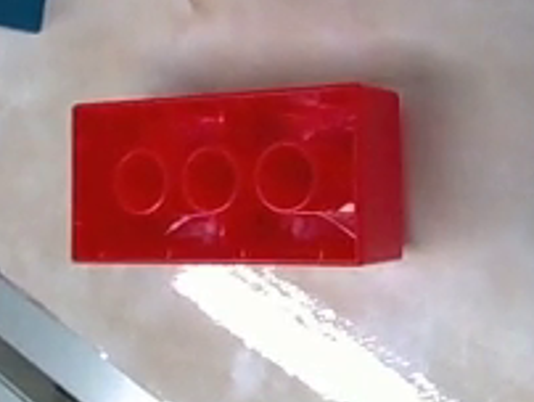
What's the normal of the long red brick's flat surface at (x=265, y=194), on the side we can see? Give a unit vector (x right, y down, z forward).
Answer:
(-0.51, -0.02, -0.86)
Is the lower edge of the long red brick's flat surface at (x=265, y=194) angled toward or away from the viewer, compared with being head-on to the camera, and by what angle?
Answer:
2 degrees toward
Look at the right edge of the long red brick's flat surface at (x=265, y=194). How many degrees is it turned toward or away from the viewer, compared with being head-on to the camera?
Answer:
31 degrees toward
